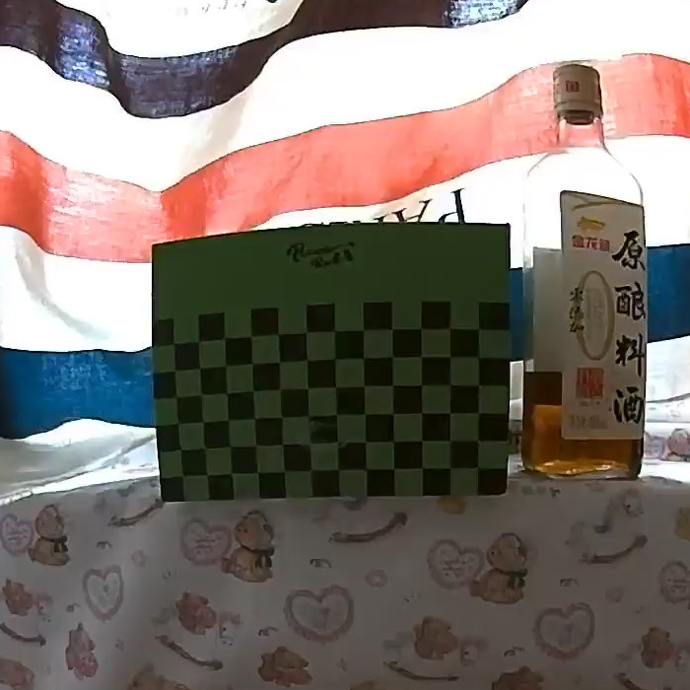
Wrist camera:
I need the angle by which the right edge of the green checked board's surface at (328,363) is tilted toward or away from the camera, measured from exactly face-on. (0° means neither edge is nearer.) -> toward the camera by 7°
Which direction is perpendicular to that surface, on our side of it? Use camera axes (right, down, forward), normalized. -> x=-0.10, y=-0.02, z=-0.99
